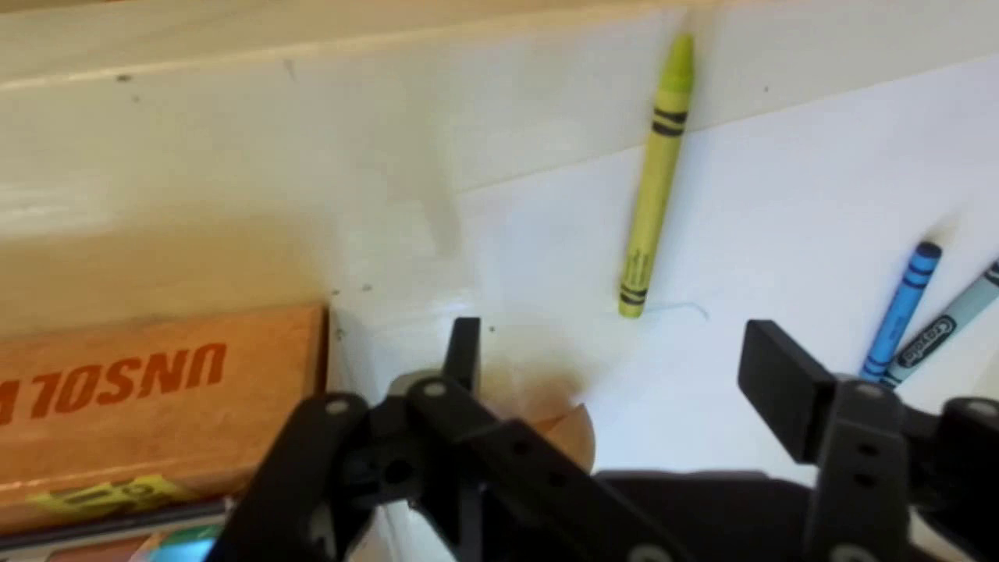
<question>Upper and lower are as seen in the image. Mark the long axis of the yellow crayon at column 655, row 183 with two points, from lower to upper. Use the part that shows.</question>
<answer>column 628, row 317 and column 685, row 34</answer>
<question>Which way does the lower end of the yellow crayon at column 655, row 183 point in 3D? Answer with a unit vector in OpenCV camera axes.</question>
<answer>(0.00, 0.76, 0.65)</answer>
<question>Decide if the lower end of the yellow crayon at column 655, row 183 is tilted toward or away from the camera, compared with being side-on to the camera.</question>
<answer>Away.</answer>
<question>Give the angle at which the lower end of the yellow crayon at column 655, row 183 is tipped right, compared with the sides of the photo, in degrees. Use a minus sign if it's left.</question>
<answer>-11</answer>
